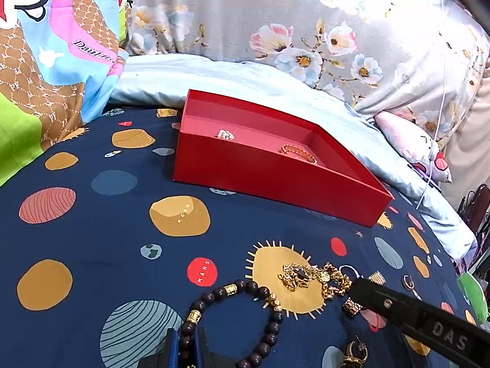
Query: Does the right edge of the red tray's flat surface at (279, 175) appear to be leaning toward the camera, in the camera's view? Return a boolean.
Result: false
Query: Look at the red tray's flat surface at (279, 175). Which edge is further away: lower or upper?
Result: lower
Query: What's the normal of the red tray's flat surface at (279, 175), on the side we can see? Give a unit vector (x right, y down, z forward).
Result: [0.13, 0.52, -0.84]
